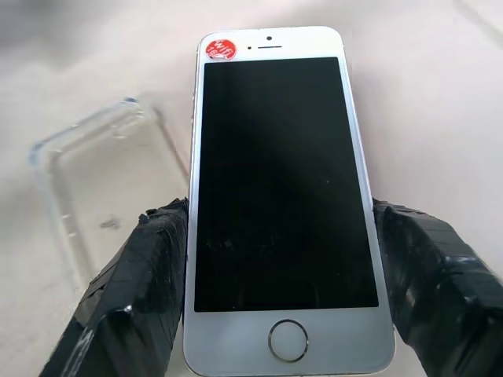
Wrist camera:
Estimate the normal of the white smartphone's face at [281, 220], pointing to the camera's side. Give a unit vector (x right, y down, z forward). (-0.06, -0.40, -0.91)
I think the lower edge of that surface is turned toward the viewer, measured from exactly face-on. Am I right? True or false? True.
